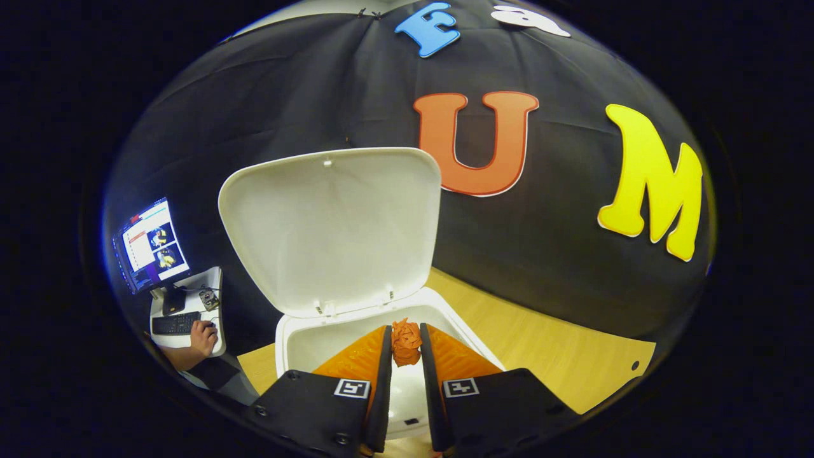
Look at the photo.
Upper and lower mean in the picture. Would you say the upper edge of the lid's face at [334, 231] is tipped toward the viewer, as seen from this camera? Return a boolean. true
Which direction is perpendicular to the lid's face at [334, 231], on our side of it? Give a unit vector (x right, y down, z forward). [0.40, 0.44, -0.81]
